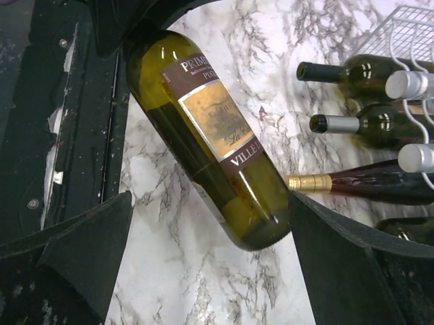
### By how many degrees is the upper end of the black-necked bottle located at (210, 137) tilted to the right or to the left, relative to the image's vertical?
To the left by 30°.

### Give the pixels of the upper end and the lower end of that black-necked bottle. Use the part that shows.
(142, 21) and (273, 243)

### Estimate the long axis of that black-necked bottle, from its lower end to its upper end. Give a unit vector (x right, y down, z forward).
[-0.51, -0.86, -0.05]

